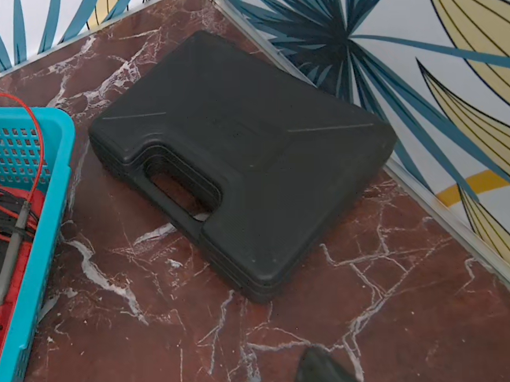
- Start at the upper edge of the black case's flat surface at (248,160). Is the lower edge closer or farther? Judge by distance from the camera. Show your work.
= Normal (right, down, forward): x=0.09, y=-0.48, z=-0.87
Result: closer
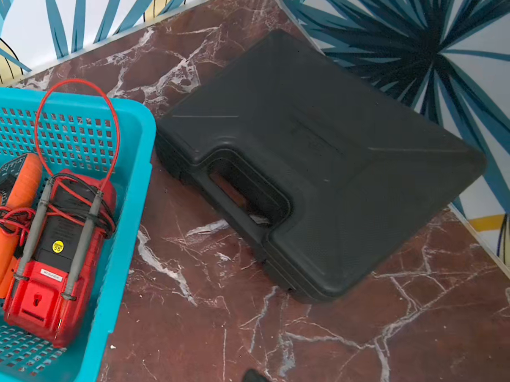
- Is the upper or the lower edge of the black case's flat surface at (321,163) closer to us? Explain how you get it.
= Normal (right, down, forward): x=0.27, y=-0.43, z=-0.87
Result: the lower edge
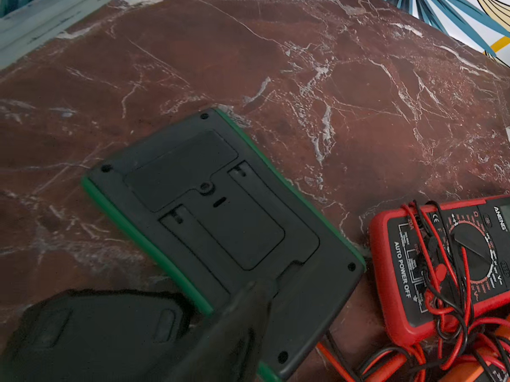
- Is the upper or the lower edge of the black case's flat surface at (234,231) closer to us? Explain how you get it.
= Normal (right, down, forward): x=-0.06, y=-0.42, z=-0.91
Result: the lower edge
